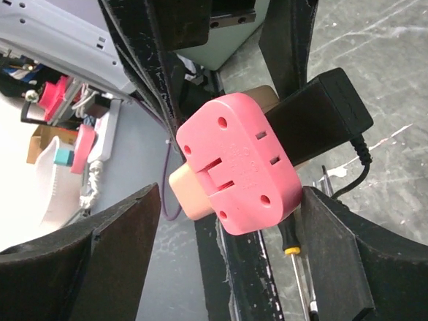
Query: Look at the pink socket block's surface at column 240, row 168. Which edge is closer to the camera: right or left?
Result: Right.
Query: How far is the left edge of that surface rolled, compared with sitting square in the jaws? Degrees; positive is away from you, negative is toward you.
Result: 40
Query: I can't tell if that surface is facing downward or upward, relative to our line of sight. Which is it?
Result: Down.
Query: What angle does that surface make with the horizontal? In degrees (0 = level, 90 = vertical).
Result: 37°.
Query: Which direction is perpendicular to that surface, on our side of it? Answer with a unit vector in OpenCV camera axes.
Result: (-0.71, 0.33, -0.62)
